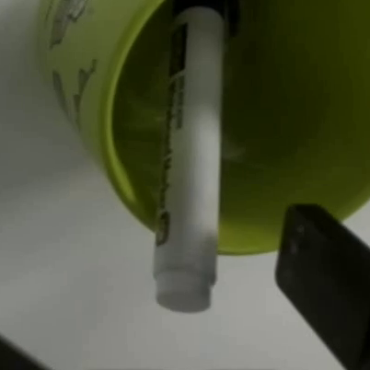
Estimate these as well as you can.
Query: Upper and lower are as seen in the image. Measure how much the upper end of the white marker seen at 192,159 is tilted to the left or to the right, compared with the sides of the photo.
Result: Right by 2 degrees.
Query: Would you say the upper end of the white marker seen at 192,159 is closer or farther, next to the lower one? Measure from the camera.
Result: Farther.
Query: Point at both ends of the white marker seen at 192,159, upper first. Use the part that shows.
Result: 198,6 and 186,312
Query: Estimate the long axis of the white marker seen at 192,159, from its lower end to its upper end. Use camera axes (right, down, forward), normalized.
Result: x=0.04, y=-0.85, z=0.53
